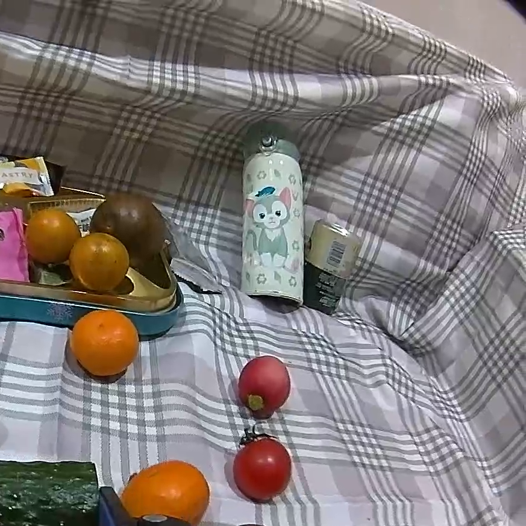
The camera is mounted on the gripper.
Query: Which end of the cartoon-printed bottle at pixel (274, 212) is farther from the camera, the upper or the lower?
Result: upper
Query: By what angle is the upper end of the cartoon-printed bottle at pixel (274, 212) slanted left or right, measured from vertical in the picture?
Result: 0°
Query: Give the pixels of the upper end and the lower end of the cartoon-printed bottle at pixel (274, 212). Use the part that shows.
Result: (270, 123) and (272, 302)
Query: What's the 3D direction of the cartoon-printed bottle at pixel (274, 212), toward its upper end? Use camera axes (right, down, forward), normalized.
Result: [0.06, -0.96, 0.27]
